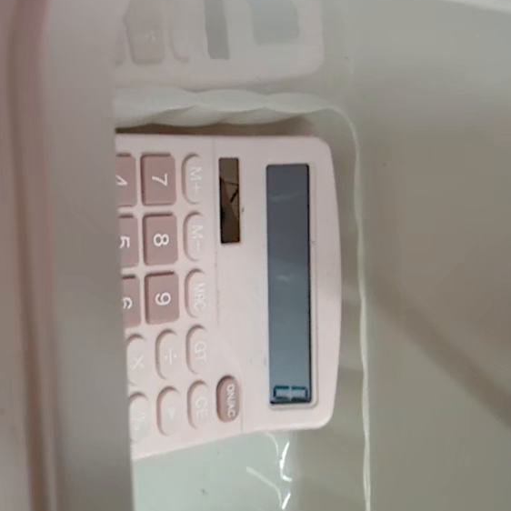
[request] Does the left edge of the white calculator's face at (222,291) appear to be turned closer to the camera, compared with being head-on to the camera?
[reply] yes
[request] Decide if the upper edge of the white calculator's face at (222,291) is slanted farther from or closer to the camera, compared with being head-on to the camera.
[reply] closer
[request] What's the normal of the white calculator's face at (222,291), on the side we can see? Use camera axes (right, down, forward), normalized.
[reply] (0.65, 0.08, -0.75)
